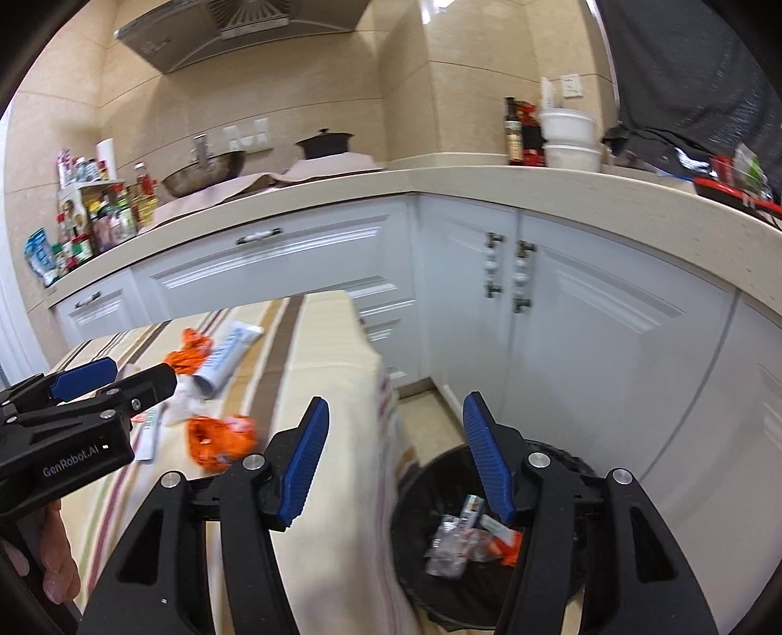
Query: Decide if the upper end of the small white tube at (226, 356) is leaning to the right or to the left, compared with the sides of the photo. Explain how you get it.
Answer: Ends: upper (253, 320); lower (202, 394)
Result: right
